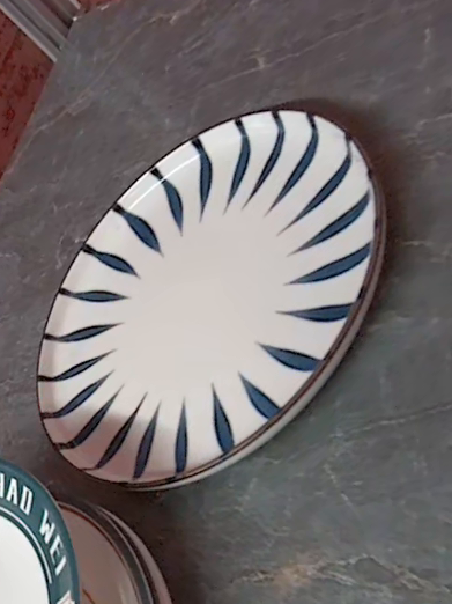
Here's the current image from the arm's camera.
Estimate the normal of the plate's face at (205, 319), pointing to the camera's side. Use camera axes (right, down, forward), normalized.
[-0.56, -0.50, -0.66]

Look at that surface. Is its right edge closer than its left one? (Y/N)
Y

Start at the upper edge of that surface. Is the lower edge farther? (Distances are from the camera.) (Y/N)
N

